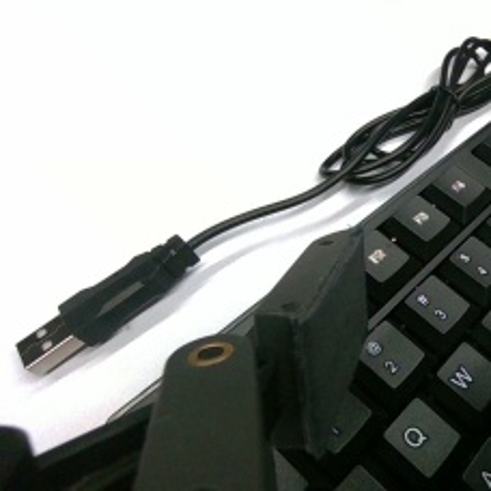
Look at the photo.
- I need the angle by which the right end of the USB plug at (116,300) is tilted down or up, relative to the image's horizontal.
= 35° up
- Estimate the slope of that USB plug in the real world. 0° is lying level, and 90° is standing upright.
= 4°
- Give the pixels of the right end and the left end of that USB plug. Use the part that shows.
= (190,248) and (24,364)
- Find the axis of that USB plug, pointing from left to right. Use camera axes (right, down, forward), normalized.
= [0.76, -0.62, 0.17]
